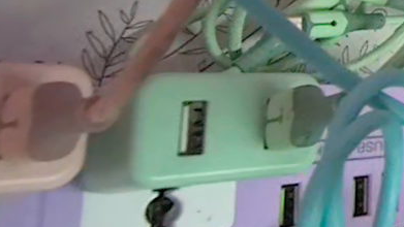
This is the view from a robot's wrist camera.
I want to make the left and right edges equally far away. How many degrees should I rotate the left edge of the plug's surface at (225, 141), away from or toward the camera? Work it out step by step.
Normal (right, down, forward): [0.28, -0.06, -0.96]
Result: Turn it 18 degrees away from the camera
